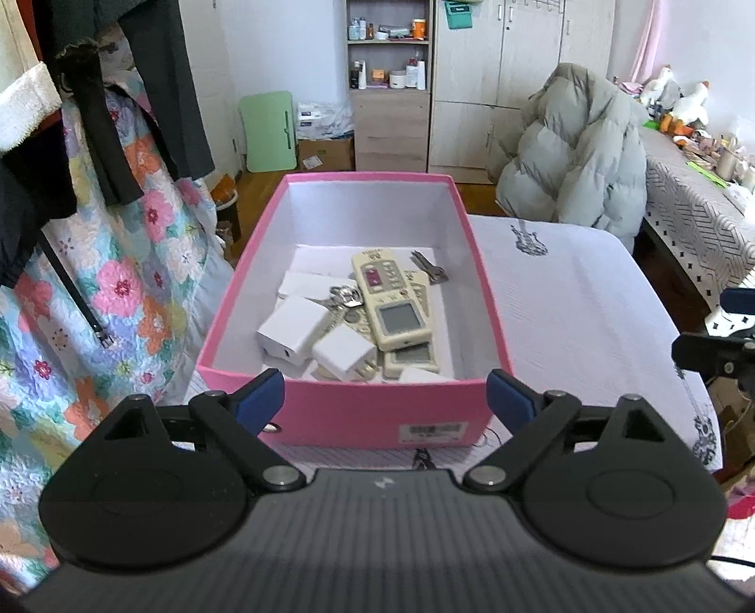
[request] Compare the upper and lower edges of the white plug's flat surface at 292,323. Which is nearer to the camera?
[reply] The lower edge.
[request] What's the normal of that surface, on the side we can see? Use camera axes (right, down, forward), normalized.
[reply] (0.03, -0.66, -0.75)
